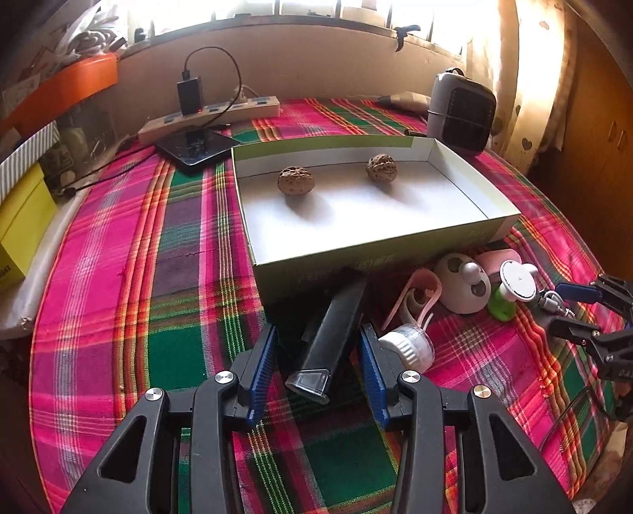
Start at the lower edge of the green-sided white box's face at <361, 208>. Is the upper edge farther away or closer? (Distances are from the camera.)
Farther away

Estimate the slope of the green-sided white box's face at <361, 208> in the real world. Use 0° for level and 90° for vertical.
1 degree

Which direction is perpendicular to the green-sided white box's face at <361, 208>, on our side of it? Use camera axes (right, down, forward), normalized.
[0.07, -0.64, -0.77]

